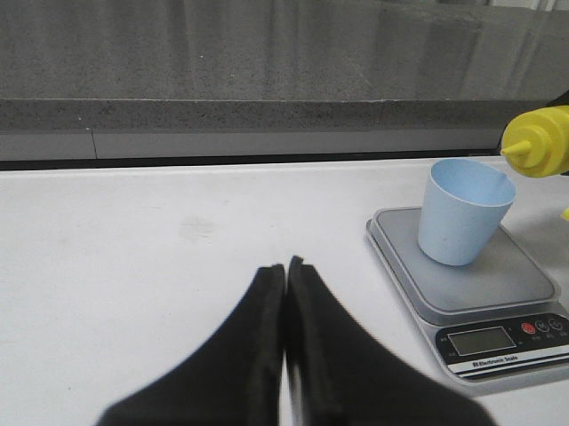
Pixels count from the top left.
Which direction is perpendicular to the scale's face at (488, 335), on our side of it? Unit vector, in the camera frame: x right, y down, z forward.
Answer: x=0.10, y=-0.71, z=-0.69
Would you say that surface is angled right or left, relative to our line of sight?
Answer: Right
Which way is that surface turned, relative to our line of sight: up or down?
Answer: Up
